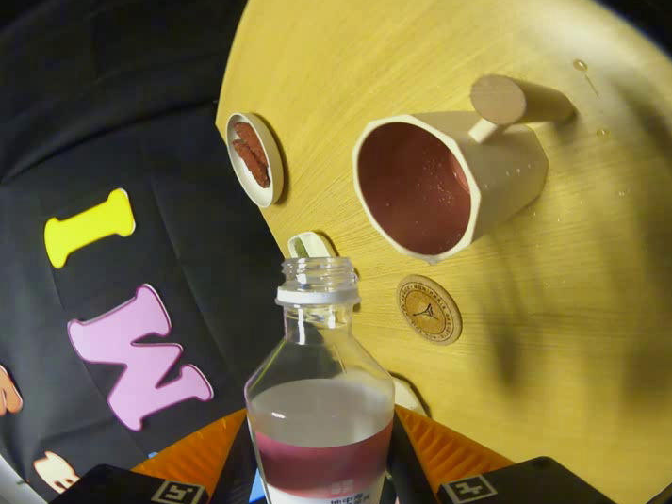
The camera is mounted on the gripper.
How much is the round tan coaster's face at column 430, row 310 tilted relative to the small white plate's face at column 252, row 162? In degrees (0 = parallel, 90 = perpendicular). 4°
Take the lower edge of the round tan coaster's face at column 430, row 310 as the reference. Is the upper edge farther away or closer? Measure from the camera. closer
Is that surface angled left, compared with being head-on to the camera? yep
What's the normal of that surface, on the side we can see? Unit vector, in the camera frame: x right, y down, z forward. x=-0.84, y=0.32, z=-0.45
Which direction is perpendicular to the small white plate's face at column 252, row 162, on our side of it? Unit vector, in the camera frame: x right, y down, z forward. x=-0.80, y=0.36, z=-0.48
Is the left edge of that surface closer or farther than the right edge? farther
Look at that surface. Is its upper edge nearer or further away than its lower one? nearer
